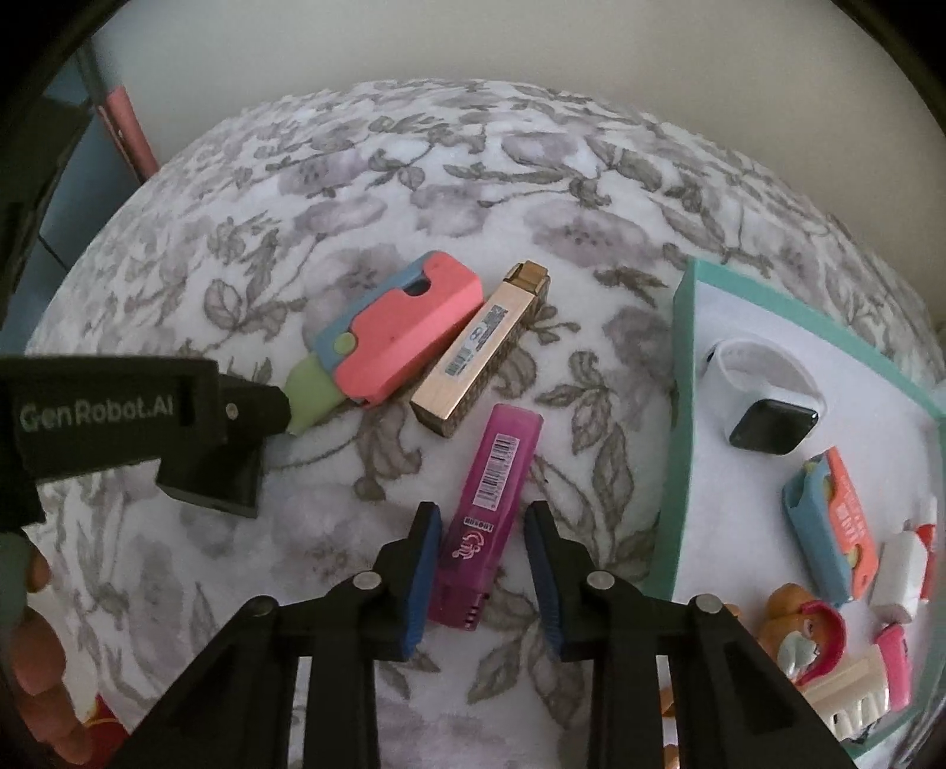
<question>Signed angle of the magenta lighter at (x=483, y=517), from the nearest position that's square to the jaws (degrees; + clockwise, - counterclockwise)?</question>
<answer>22</answer>
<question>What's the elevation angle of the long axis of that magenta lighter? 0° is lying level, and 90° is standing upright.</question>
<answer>1 degree</answer>
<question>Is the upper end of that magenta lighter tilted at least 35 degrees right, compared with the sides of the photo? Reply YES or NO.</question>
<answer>NO</answer>
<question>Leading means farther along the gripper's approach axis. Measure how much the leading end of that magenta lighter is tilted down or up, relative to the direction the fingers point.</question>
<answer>55 degrees up</answer>
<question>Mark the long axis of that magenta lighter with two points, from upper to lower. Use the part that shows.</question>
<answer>(x=518, y=407) and (x=446, y=625)</answer>
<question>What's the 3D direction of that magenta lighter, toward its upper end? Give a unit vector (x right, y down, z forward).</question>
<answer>x=0.32, y=-0.86, z=0.41</answer>
